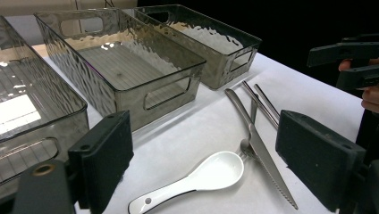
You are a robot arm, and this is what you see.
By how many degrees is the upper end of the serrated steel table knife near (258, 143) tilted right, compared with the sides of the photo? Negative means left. -27
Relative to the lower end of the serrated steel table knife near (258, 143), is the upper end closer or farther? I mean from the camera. farther
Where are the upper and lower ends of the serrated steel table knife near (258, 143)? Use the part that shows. (230, 87) and (292, 210)
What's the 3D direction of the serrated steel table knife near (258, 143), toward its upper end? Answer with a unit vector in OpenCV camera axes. (-0.11, -0.61, 0.79)
